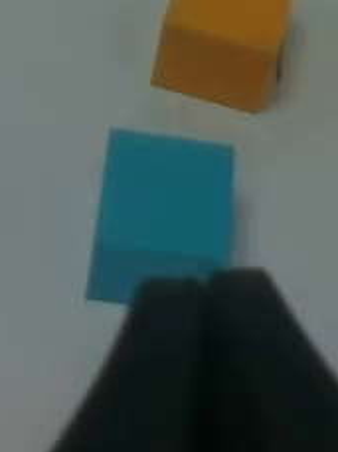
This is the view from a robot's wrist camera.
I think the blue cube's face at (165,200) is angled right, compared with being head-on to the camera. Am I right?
yes

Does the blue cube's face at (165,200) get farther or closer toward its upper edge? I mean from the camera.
farther

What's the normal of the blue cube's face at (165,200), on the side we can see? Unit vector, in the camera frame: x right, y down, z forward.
x=0.13, y=-0.47, z=-0.87

